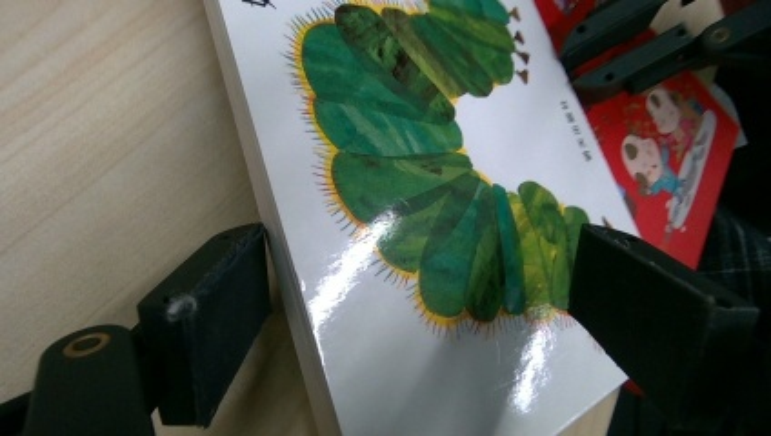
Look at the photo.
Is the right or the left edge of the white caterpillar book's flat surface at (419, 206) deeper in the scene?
the right edge
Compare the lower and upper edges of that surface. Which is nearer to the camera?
the lower edge
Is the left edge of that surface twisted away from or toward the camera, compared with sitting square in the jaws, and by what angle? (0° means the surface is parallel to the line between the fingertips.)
23 degrees toward the camera
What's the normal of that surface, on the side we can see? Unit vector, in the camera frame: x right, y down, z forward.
[0.40, -0.26, -0.88]
